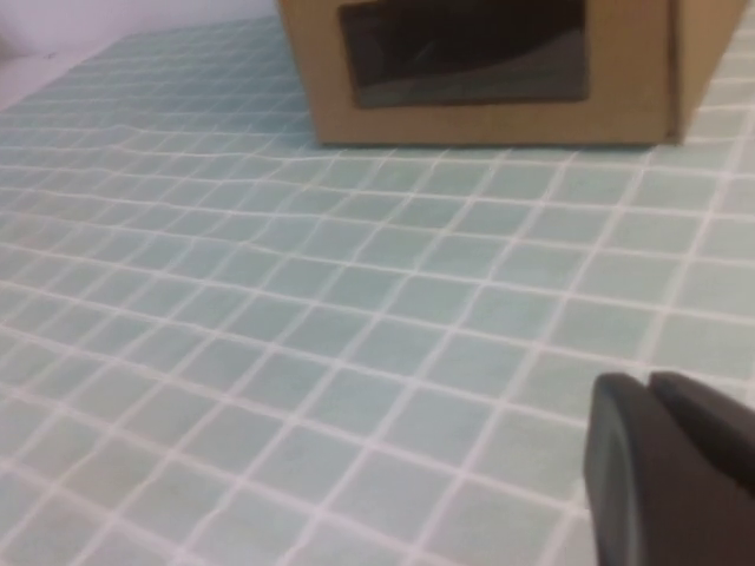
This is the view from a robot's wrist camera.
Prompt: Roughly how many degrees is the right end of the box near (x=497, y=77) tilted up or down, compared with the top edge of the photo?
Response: Down by 1°

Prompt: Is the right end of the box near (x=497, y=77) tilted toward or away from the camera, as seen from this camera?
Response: Toward

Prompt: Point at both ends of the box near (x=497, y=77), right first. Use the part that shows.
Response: (x=736, y=79) and (x=281, y=75)

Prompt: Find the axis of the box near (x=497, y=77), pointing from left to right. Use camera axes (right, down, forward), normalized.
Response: (0.83, 0.17, -0.53)

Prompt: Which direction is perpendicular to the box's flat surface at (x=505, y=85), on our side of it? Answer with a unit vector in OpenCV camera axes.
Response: (-0.52, 0.60, -0.61)

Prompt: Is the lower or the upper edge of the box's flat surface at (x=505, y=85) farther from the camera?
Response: Lower

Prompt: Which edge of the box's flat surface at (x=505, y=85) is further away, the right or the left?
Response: Left

